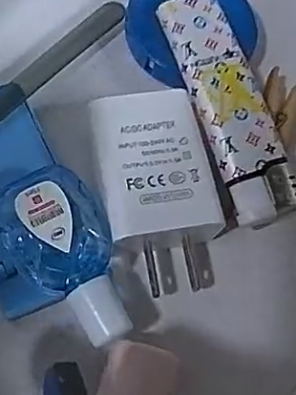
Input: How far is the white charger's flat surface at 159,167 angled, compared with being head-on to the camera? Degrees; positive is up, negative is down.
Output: 23
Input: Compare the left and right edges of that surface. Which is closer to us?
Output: Left
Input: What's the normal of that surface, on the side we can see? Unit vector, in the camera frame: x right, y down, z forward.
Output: (0.15, -0.33, -0.93)
